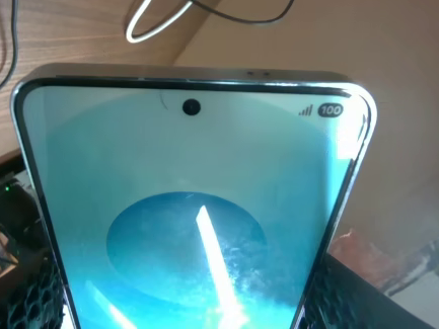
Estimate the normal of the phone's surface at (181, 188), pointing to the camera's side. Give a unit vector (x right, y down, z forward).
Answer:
(0.06, 0.54, -0.84)
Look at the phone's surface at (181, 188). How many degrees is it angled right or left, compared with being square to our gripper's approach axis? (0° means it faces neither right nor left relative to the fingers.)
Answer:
left by 1 degree
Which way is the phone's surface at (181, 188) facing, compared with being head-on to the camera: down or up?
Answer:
down
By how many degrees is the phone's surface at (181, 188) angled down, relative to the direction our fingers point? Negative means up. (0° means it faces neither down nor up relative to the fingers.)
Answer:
3
